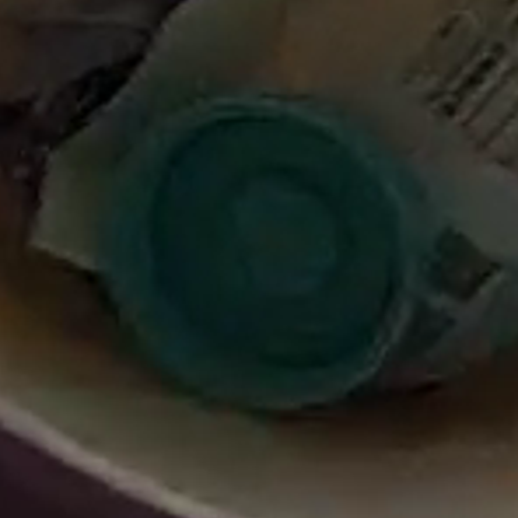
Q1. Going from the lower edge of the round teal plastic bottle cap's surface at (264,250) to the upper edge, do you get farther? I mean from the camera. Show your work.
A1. Normal (right, down, forward): x=-0.03, y=0.18, z=-0.98
Result: No

